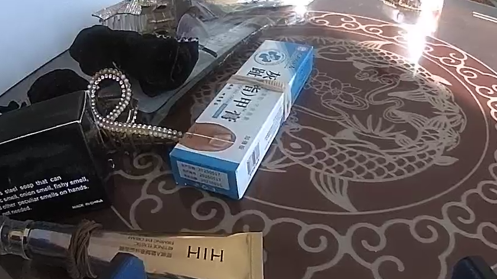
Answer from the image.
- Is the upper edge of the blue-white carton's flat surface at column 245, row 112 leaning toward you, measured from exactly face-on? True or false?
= false
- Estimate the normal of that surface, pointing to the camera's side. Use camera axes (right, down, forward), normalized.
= [-0.07, -0.76, -0.65]
